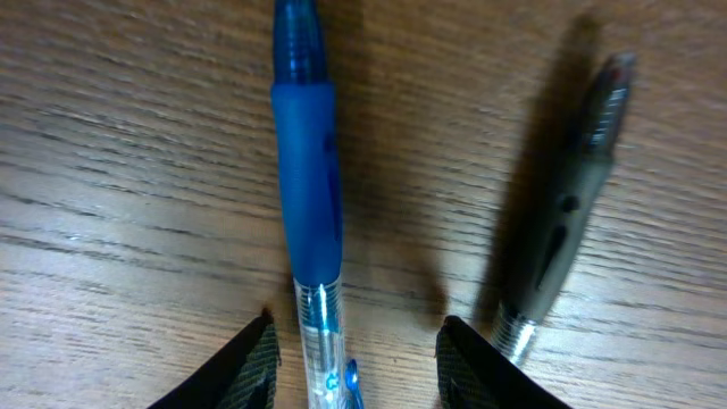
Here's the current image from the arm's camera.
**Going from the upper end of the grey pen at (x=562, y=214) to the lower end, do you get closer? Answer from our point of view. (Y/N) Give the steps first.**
Ends: lower (x=504, y=358); upper (x=624, y=53)
Axis, upper to lower (right, down, forward): (-0.15, 0.91, 0.39)
Result: N

